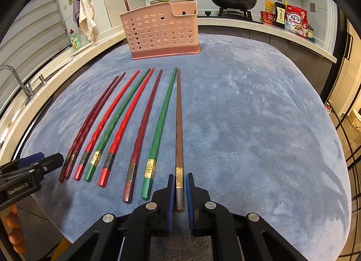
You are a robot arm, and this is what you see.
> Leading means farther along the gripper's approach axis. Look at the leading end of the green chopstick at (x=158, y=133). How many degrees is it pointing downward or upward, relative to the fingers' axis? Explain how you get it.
Ends: upper (x=176, y=67); lower (x=144, y=200)
Axis, lower to upper (right, down, forward): [0.10, -0.77, 0.63]
Fingers: [0.00, -0.16, 0.99]
Result: Up by 41 degrees
